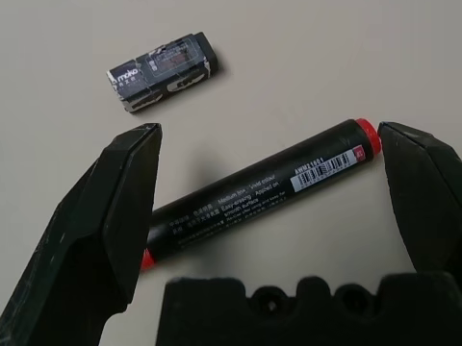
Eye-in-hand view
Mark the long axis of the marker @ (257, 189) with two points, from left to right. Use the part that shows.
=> (133, 248) and (376, 130)
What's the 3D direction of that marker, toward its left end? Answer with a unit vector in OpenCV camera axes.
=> (-0.90, 0.43, -0.02)
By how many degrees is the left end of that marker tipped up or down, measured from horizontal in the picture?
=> 26 deg down.
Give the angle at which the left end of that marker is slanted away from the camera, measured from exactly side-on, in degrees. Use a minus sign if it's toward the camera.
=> -4
